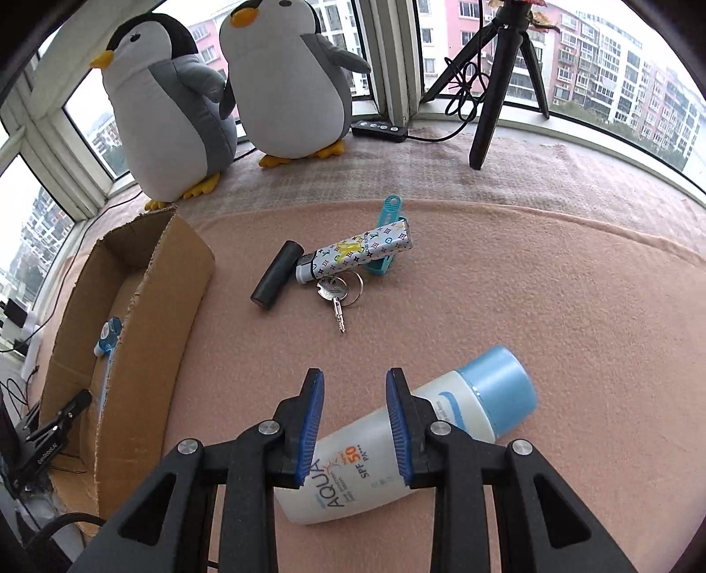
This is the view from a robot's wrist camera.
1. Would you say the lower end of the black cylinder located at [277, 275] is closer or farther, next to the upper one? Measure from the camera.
closer
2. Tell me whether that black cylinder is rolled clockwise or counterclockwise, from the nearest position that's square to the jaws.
clockwise
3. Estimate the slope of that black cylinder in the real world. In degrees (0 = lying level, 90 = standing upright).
3°
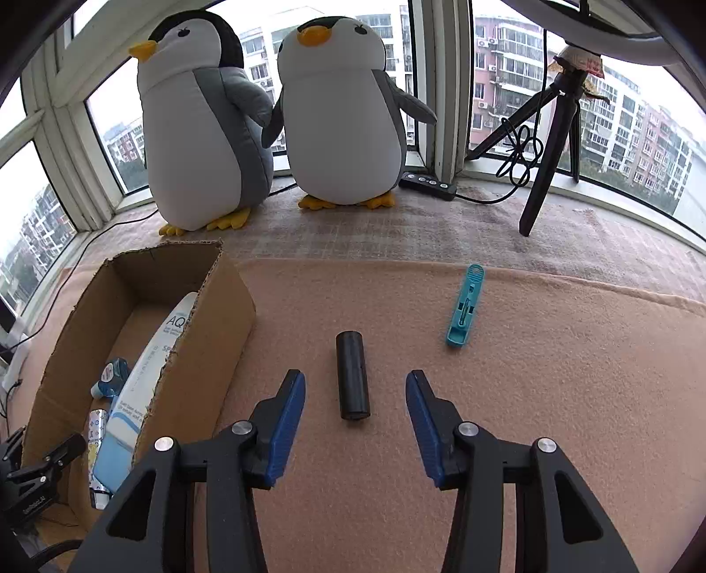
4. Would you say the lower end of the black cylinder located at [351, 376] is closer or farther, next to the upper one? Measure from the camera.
closer
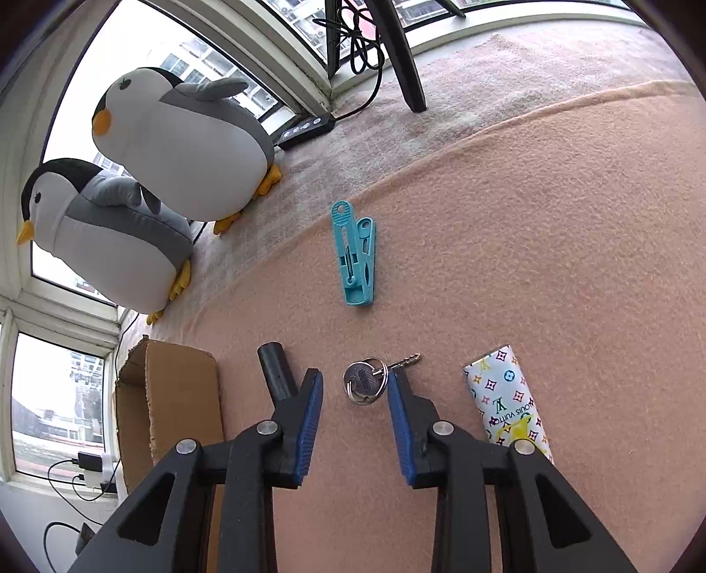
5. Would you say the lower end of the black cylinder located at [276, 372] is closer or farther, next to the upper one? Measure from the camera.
closer
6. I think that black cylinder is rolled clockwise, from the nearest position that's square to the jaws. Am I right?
no
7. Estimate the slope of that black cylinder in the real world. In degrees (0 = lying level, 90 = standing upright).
1°
